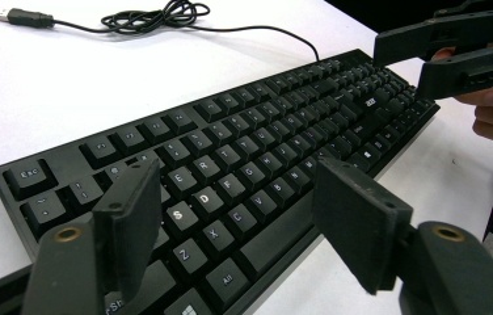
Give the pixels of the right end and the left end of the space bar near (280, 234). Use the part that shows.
(317, 198) and (243, 271)

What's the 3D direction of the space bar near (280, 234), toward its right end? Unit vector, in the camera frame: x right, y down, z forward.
[0.63, -0.38, 0.68]

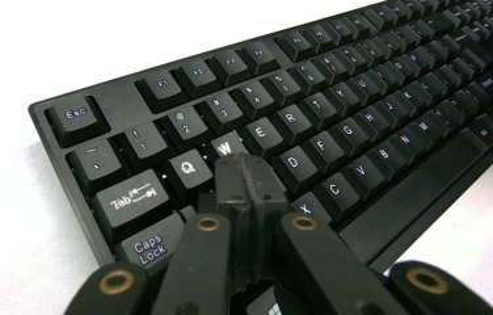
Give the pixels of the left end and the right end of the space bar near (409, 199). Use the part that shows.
(352, 251) and (476, 137)

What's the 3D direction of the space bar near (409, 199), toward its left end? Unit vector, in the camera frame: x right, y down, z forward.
[-0.76, 0.41, -0.51]

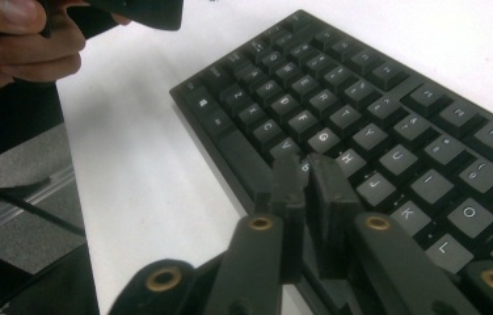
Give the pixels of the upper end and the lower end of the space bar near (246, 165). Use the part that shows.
(226, 136) and (267, 193)

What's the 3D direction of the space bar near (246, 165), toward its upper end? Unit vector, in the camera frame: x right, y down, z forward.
[-0.45, -0.64, 0.62]

